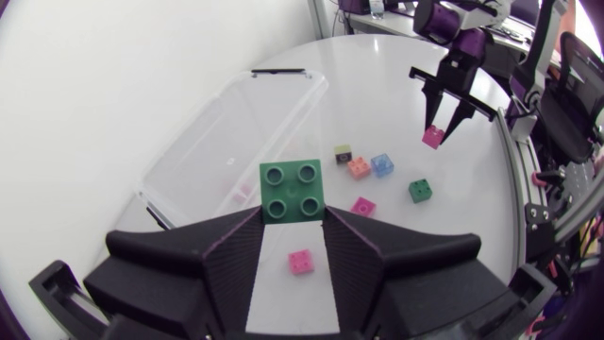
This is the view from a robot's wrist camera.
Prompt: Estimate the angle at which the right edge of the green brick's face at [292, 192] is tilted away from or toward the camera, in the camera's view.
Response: 0 deg

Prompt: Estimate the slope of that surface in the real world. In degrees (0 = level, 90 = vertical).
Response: 33 deg

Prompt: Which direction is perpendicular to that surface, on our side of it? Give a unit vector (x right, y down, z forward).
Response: [0.04, -0.15, -0.99]

